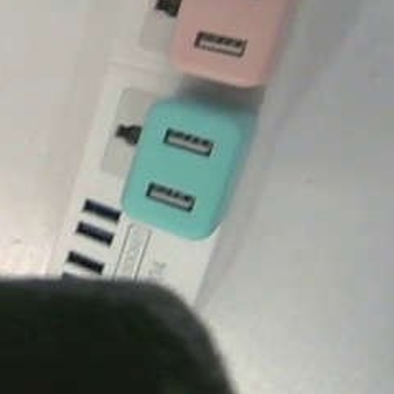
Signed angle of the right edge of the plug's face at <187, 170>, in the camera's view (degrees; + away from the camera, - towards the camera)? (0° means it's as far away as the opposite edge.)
-7
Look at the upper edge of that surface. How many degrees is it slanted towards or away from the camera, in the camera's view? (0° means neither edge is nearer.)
7 deg towards
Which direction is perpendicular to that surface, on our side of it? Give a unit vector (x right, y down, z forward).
x=-0.12, y=0.14, z=-0.98
